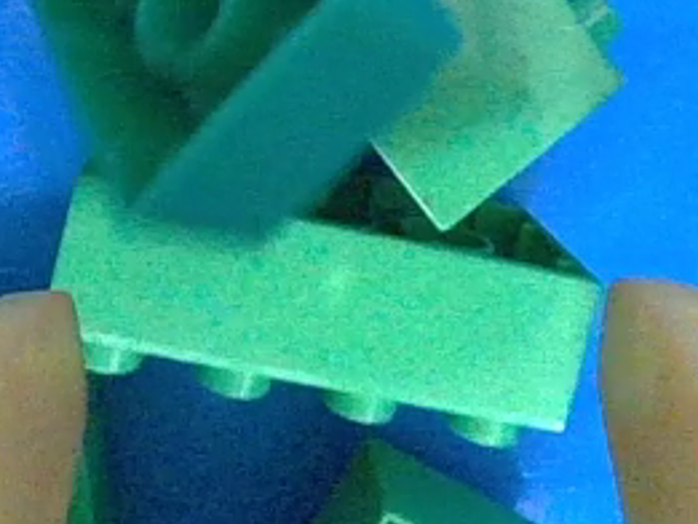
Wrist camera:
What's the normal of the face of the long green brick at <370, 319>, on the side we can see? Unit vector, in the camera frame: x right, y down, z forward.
[0.12, 0.35, -0.93]

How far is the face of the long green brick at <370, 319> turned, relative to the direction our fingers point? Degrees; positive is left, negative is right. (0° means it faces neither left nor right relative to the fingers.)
-7

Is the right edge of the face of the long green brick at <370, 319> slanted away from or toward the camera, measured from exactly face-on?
away from the camera

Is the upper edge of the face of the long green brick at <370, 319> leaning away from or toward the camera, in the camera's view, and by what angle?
24 deg toward the camera

